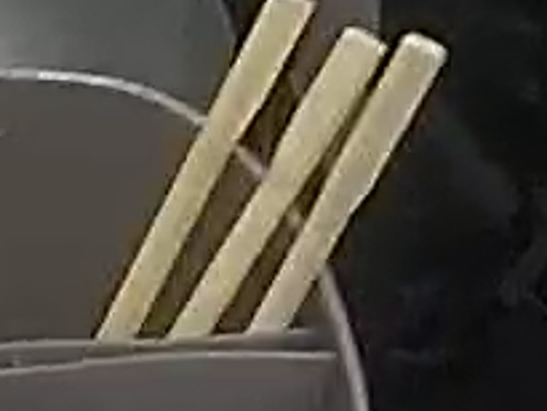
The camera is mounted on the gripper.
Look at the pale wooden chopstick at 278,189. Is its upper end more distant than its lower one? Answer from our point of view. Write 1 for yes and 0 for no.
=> 0
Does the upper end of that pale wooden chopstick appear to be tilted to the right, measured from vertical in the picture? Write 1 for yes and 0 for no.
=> 1
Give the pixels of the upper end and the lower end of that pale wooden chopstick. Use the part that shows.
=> 372,34 and 183,346
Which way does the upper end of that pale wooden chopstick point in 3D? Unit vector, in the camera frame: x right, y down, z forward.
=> [0.49, -0.81, -0.31]
